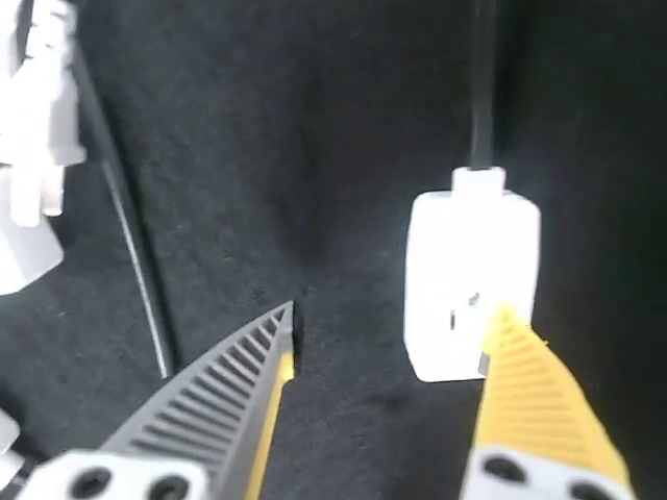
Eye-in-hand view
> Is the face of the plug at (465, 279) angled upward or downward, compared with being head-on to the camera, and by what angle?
Down by 18°
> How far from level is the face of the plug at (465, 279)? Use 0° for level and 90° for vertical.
6°
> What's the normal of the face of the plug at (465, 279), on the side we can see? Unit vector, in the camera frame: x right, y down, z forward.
[-0.04, 0.25, -0.97]
